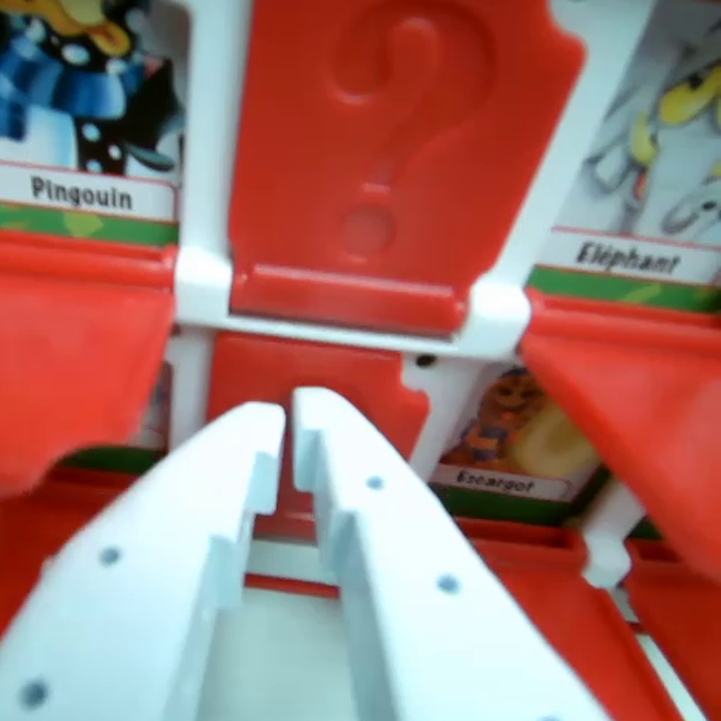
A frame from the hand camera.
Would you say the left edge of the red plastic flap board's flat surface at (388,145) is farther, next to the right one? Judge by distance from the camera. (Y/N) N
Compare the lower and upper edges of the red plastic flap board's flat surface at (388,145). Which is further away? Lower
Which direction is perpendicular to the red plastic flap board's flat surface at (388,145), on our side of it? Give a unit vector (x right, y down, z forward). [0.10, 0.57, -0.82]
